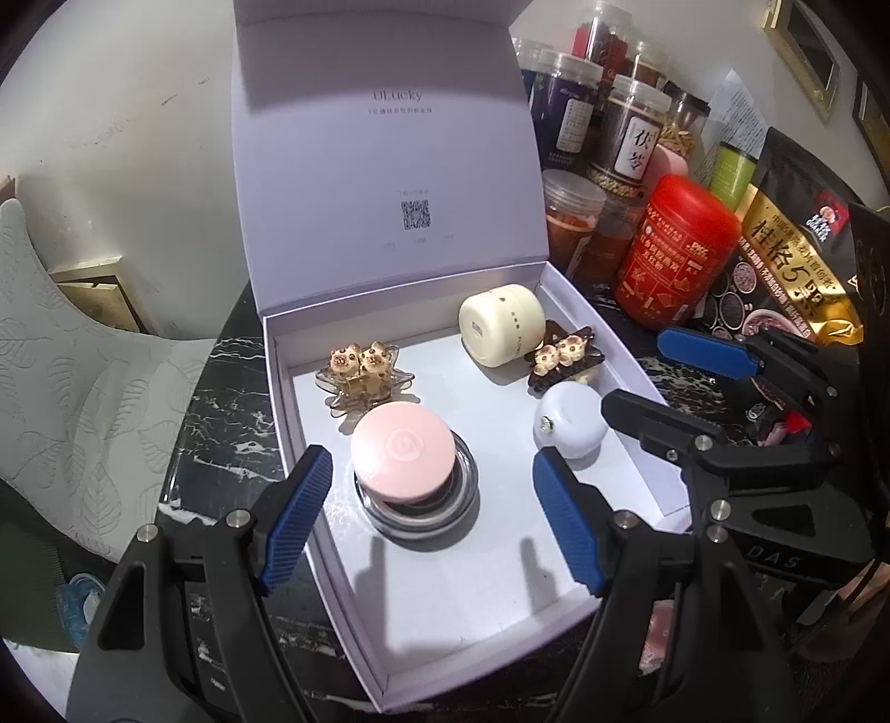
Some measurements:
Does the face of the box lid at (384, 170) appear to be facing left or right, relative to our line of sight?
Right.
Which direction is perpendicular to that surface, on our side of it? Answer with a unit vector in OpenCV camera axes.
[0.40, 0.28, -0.87]
